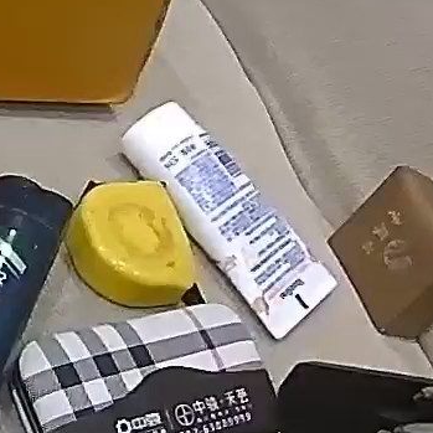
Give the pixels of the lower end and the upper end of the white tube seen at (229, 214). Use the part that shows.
(307, 320) and (146, 111)
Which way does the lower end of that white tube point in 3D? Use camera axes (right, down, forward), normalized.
x=0.63, y=0.78, z=-0.03
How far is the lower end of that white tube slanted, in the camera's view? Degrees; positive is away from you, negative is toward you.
-2
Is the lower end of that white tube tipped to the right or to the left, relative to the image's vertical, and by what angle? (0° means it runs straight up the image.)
38 degrees right
